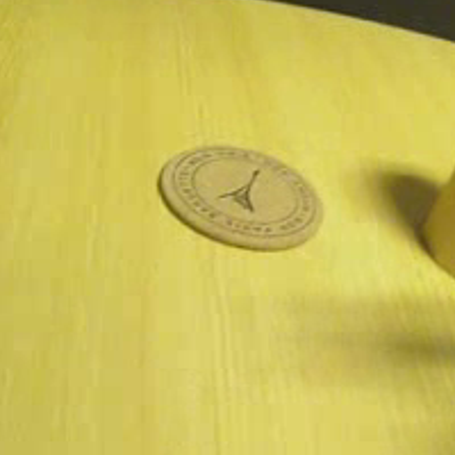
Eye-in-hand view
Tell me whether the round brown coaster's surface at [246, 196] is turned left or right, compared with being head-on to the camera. Right.
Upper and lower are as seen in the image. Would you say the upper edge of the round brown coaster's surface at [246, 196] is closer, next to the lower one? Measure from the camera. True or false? False.
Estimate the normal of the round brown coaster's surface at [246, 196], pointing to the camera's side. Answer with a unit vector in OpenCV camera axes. [0.23, -0.74, -0.63]
